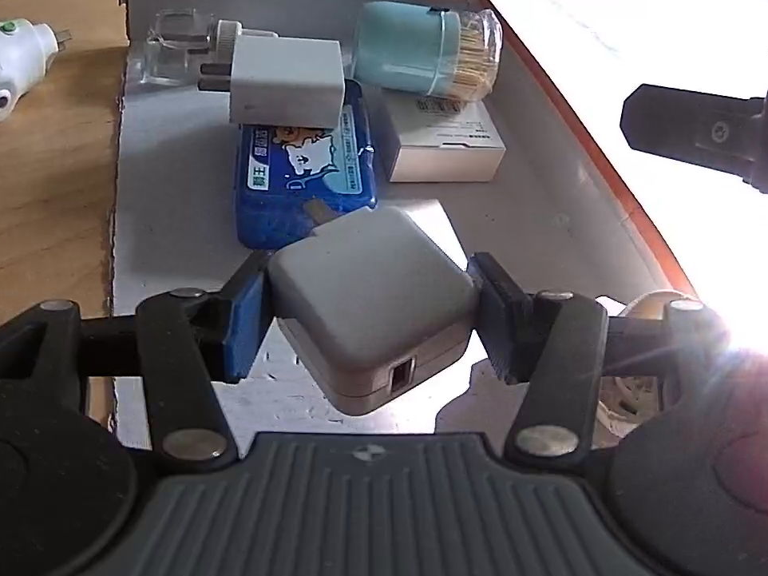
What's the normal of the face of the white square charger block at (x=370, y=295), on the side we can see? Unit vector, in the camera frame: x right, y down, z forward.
(0.03, -0.56, -0.83)
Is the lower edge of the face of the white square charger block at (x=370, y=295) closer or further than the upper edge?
Closer
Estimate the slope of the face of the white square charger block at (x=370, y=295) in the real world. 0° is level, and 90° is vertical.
9°
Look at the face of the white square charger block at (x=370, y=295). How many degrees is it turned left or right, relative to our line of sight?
1° right
